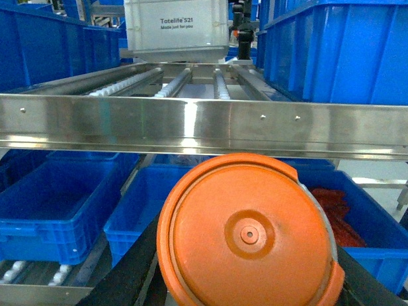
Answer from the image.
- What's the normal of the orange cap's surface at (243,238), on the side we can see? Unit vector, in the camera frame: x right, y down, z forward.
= x=-0.01, y=-0.24, z=-0.97
